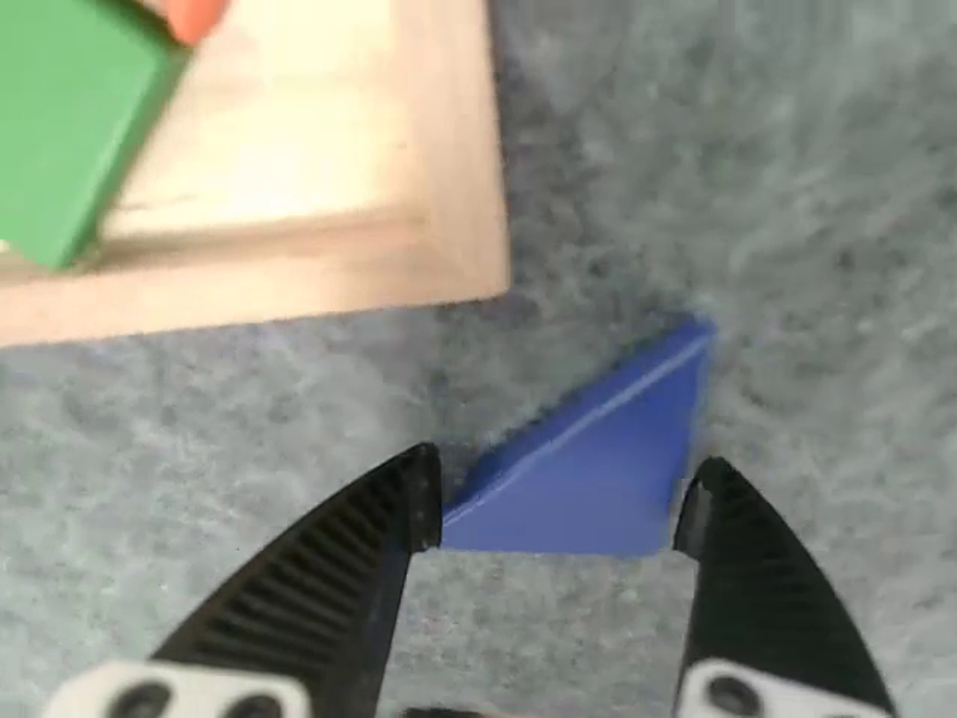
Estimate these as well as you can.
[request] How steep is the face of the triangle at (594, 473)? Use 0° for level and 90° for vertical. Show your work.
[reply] Normal (right, down, forward): [0.02, 0.56, -0.83]
Up: [-0.01, 0.54, -0.84]
Result: 2 deg
